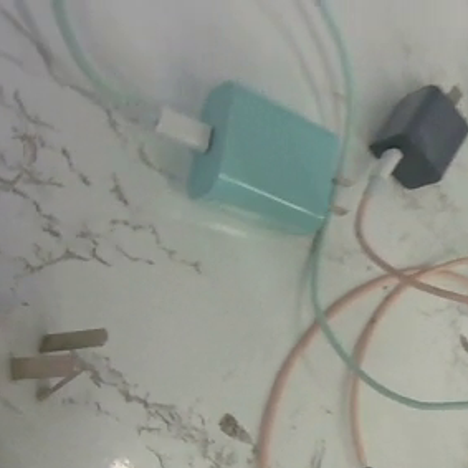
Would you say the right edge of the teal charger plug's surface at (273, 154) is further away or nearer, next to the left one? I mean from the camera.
further away

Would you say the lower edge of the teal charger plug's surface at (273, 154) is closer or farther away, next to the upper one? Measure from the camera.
closer

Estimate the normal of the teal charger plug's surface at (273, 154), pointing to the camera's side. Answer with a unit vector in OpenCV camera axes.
[0.39, -0.18, -0.90]

